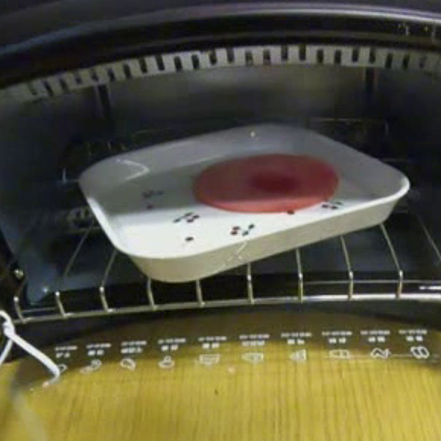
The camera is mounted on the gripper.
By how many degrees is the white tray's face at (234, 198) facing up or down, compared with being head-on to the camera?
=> 61° up
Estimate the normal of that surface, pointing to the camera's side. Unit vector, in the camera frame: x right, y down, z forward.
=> [-0.12, -0.84, -0.53]
